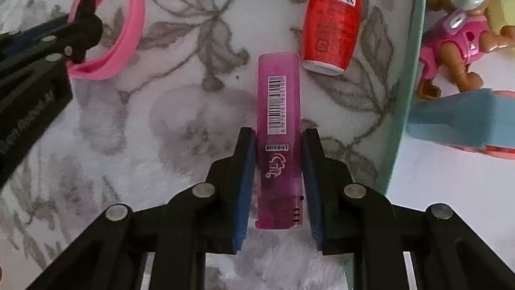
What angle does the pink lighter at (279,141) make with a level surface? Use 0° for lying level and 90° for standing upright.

9°

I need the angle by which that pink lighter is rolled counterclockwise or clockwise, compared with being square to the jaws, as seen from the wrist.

CCW by 2°

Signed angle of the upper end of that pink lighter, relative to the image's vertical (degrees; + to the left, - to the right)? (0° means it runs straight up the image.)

1

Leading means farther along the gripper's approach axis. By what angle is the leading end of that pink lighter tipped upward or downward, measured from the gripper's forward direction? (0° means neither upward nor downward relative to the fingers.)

Up by 54°

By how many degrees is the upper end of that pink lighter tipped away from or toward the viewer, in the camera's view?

Away by 5°

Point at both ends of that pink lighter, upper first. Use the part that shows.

(276,53) and (281,229)

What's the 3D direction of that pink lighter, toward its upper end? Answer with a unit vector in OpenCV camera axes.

x=-0.01, y=-1.00, z=0.07

